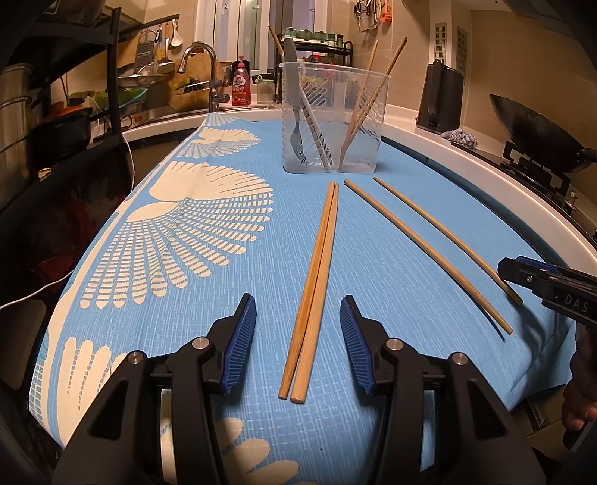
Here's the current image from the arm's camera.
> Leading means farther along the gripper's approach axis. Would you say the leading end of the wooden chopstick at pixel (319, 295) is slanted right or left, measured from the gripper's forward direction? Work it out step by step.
Ends: upper (337, 184); lower (296, 403)
Axis, lower to upper (right, down, forward): x=0.20, y=-0.58, z=0.79
Fingers: x=-0.01, y=-0.26, z=0.96
Result: Right.
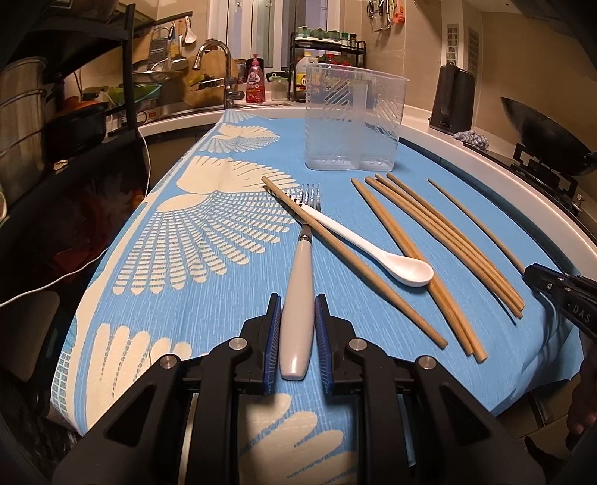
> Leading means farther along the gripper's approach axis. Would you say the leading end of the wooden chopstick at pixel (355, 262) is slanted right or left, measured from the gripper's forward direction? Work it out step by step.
Ends: left (261, 178); right (444, 348)
Axis, right to left (right, down, forward): x=-0.51, y=-0.55, z=0.66
Fingers: x=-0.01, y=-0.26, z=0.96
Result: Left.
